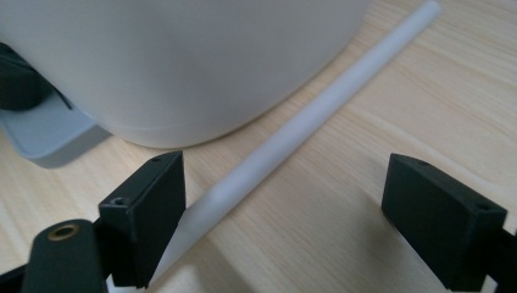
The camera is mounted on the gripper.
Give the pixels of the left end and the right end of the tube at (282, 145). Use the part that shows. (141, 272) and (438, 3)
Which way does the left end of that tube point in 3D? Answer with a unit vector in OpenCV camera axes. x=-0.71, y=0.62, z=-0.33
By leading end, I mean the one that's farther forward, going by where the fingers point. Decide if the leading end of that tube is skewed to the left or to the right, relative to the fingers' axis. To the right
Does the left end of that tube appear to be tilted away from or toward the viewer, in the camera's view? Toward the viewer
